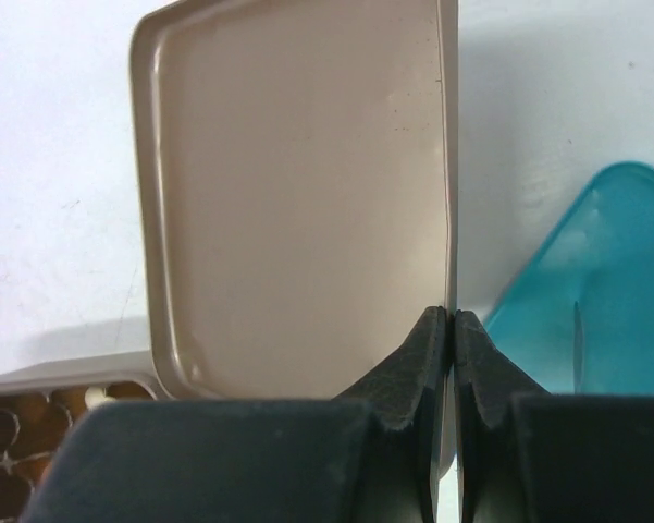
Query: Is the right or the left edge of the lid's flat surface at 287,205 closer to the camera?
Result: right
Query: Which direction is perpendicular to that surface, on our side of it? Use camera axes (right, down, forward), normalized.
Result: (-0.64, 0.09, -0.76)
